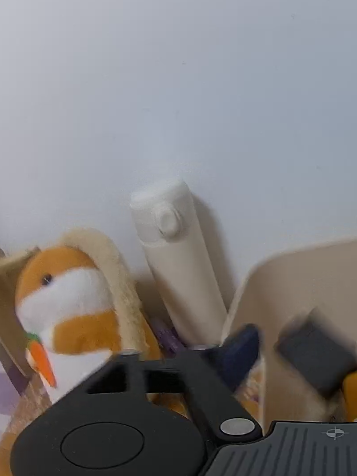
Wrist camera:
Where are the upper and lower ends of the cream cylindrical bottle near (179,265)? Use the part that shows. (153,184) and (212,344)
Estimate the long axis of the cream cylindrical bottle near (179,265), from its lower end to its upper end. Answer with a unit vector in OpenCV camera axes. [-0.31, -0.89, -0.34]
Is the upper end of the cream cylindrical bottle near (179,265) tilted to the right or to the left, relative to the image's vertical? To the left
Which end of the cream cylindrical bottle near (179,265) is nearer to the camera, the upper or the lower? The upper end
